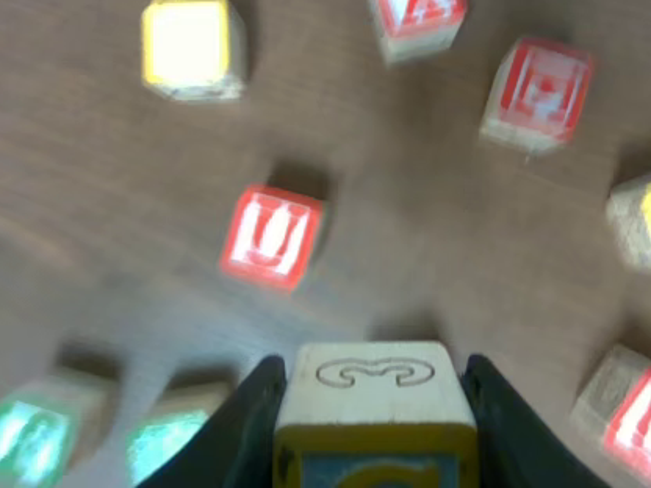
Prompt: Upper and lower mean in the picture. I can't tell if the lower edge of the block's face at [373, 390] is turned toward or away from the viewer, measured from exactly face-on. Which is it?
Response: Toward the viewer.

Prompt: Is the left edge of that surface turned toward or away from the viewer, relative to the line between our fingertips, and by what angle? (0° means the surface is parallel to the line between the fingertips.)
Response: 1° away from the viewer.

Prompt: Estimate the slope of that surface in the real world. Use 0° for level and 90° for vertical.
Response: 82°.

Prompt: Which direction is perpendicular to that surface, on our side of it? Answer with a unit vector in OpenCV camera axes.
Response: [-0.01, -0.98, -0.18]

